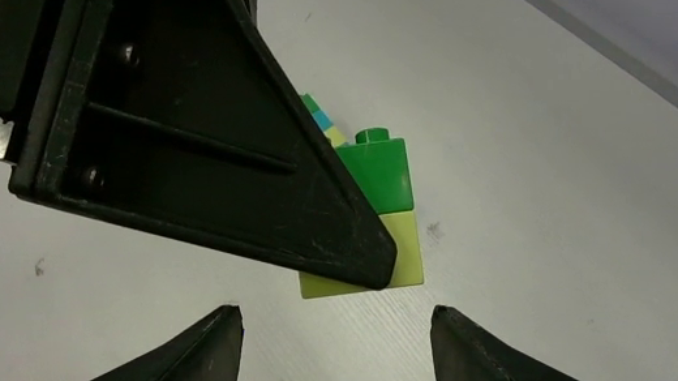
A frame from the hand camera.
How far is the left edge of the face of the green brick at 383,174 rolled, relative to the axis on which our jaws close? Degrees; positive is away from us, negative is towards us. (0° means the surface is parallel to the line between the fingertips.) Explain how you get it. Normal (right, down, forward): [0.02, -0.18, -0.98]
Line between the fingertips: [1.00, -0.01, -0.01]
Result: -2
